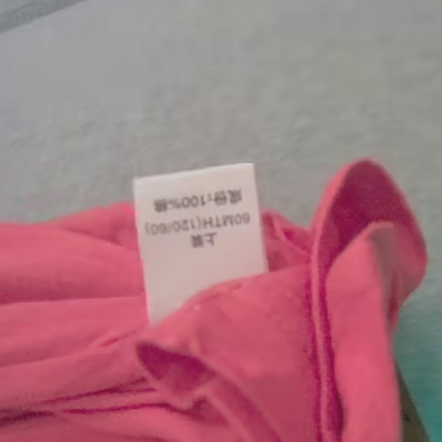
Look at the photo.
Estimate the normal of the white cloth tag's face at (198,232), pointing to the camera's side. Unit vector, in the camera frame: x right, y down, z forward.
(-0.18, -0.08, -0.98)

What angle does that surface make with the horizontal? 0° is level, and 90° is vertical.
37°

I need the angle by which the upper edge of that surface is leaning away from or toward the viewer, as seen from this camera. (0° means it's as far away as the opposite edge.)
3° away

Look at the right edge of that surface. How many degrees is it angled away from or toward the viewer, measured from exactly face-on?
13° toward

